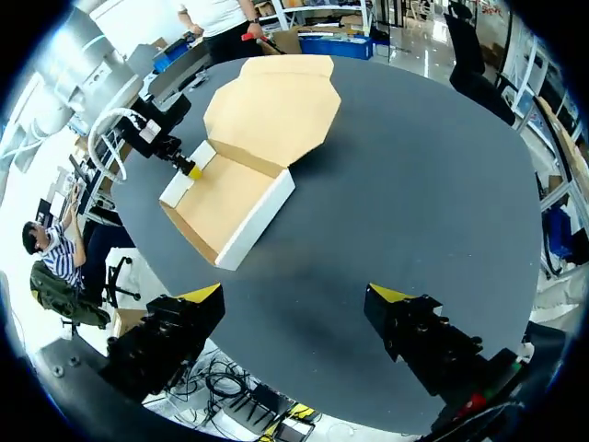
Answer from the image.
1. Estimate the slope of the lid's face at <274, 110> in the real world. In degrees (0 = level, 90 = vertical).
20 deg
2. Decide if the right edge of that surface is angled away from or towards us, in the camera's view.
towards
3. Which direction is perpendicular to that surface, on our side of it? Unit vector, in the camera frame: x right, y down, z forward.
[-0.39, -0.03, -0.92]
